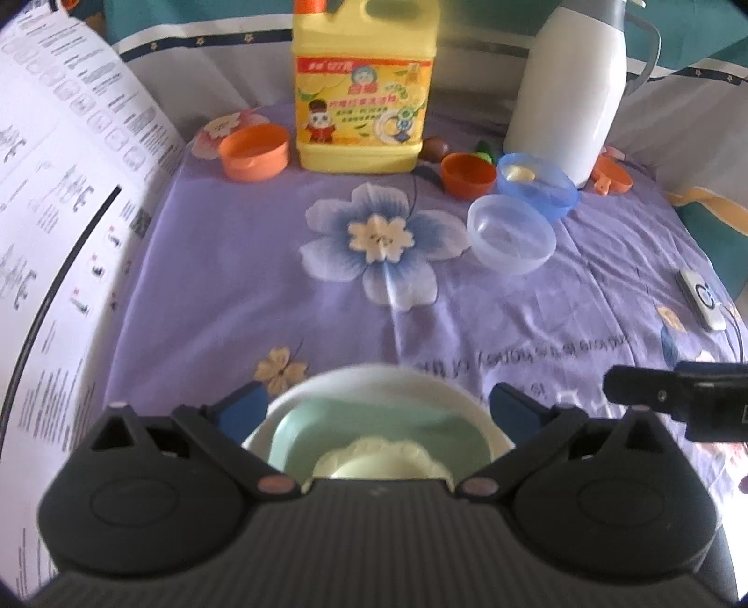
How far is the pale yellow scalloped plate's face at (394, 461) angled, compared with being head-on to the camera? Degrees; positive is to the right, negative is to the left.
5
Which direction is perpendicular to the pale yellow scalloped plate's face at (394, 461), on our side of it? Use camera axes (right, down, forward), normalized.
x=0.04, y=-0.54, z=-0.84
